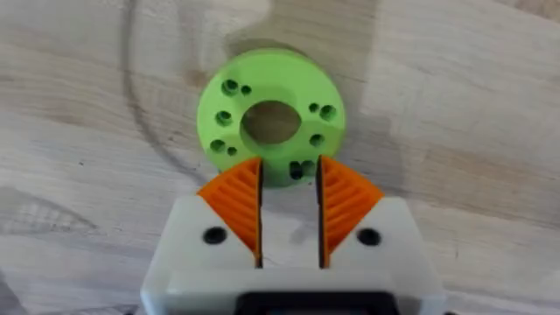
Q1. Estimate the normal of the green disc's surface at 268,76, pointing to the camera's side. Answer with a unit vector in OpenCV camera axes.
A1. [0.01, 0.48, -0.88]

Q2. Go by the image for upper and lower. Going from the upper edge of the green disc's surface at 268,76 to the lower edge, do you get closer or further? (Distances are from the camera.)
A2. Further.

